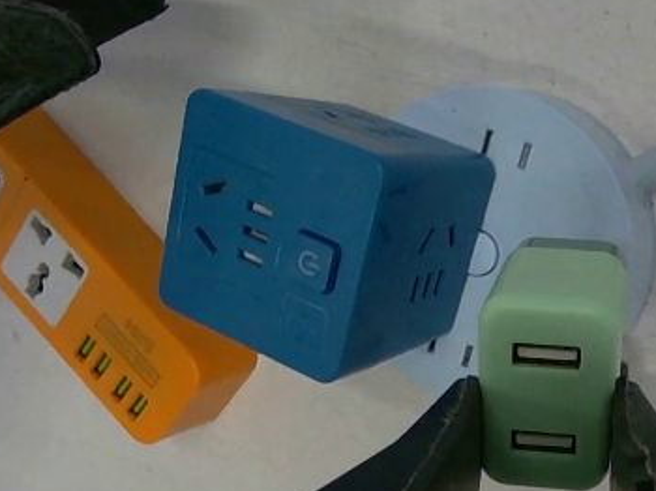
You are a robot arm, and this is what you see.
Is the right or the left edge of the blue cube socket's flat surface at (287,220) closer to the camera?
Right
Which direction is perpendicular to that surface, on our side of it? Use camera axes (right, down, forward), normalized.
x=-0.60, y=0.10, z=-0.79
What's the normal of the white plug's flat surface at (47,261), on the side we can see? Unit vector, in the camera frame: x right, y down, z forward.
x=-0.58, y=0.11, z=-0.81
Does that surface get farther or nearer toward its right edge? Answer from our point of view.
Nearer
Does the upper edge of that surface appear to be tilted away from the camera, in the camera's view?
No
